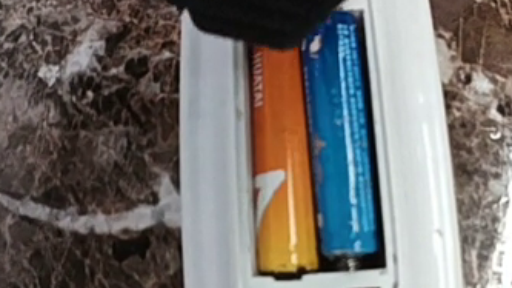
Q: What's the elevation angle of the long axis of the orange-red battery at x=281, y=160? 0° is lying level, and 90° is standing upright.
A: 0°
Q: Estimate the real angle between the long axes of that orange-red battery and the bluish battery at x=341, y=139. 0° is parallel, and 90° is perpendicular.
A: 2°
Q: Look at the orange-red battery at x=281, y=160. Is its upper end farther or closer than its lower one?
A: farther
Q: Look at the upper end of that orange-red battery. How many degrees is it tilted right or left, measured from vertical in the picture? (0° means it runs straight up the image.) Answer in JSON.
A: {"direction": "left", "degrees": 5}
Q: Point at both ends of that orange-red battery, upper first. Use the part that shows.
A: x=272, y=47 and x=291, y=273
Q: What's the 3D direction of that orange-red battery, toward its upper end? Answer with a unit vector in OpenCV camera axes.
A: (-0.07, -0.96, 0.27)
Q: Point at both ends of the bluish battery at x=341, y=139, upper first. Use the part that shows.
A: x=330, y=12 and x=351, y=267
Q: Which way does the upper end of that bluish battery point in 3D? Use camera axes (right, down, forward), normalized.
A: (-0.05, -0.97, 0.24)
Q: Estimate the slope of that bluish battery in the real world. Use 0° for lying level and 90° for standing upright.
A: 2°
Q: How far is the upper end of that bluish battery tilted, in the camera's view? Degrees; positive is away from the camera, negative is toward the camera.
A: 15
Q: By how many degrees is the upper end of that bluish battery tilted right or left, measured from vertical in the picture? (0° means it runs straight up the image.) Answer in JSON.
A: {"direction": "left", "degrees": 5}
